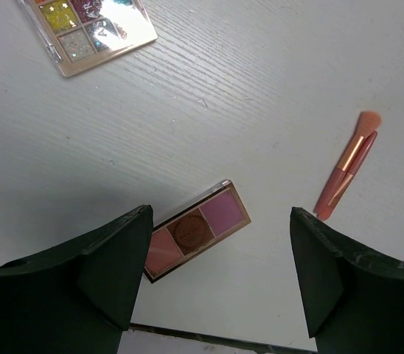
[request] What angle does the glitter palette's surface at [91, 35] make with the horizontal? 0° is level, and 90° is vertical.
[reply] 1 degree
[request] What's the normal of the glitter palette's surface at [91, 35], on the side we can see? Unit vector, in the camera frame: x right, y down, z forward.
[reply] (0.25, 0.23, -0.94)
